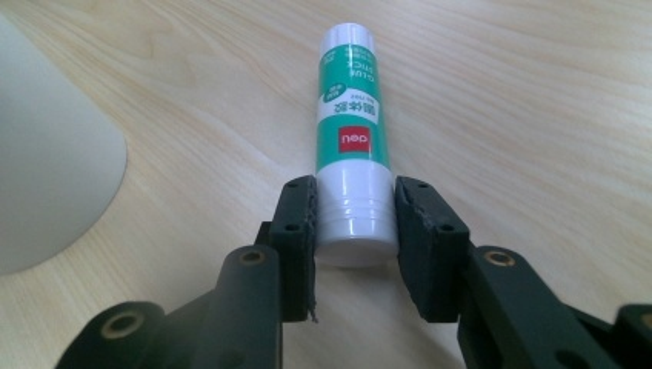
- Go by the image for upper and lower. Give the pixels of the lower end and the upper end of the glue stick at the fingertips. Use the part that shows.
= 359,266 and 347,23
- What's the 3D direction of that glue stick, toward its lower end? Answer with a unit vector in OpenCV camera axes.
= (0.00, 0.88, -0.48)
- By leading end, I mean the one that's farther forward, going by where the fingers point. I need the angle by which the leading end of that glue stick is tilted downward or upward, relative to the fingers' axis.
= 43 degrees up
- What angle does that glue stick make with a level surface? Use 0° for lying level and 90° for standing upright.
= 1 degree
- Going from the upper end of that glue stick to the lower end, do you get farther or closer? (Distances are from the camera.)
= closer
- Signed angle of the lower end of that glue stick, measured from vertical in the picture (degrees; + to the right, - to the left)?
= 3
